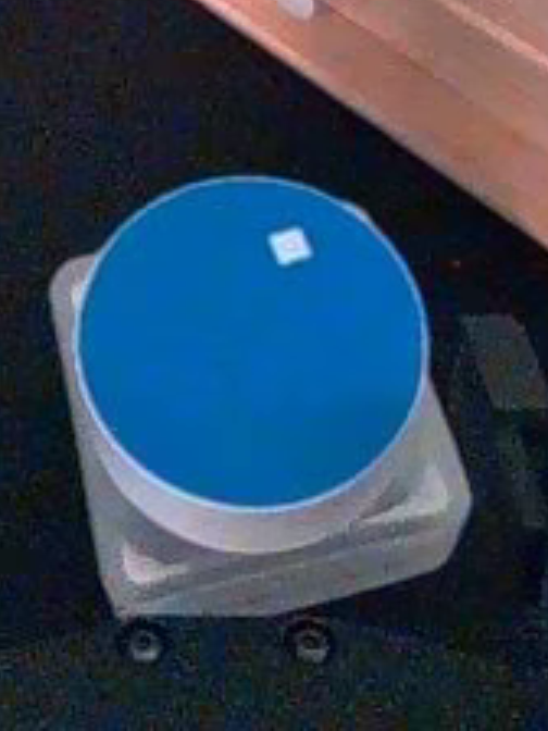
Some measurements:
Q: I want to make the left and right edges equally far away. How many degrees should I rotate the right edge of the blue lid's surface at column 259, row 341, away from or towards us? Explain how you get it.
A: Normal (right, down, forward): x=0.01, y=-0.35, z=-0.94
Result: 0 deg
